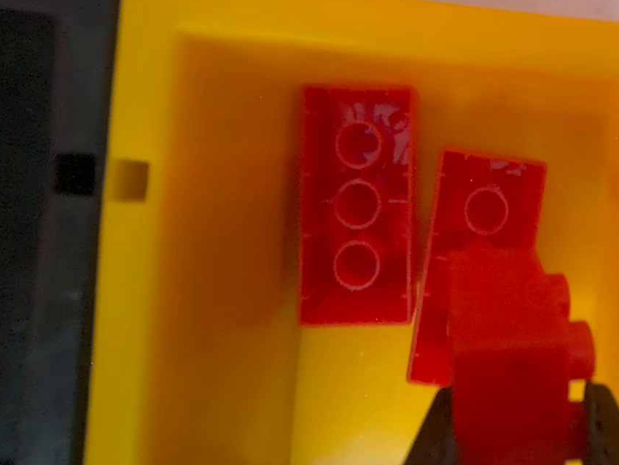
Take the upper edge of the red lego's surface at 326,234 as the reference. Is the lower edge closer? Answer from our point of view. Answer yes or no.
No.

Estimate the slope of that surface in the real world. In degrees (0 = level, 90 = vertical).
2 degrees.

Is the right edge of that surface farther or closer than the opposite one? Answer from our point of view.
Closer.

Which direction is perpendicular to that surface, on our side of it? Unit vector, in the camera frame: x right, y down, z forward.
[-0.30, 0.20, -0.93]

